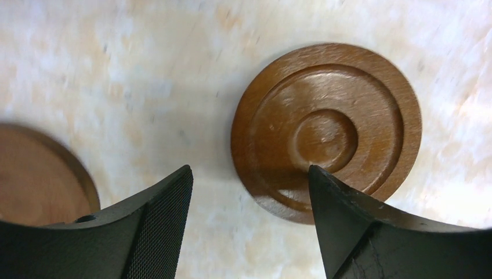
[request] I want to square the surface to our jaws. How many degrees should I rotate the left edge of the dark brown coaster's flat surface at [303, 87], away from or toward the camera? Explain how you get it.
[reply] Normal (right, down, forward): x=-0.06, y=0.28, z=-0.96
Line between the fingertips: x=1.00, y=0.00, z=-0.02
Result: Turn it toward the camera by 3 degrees
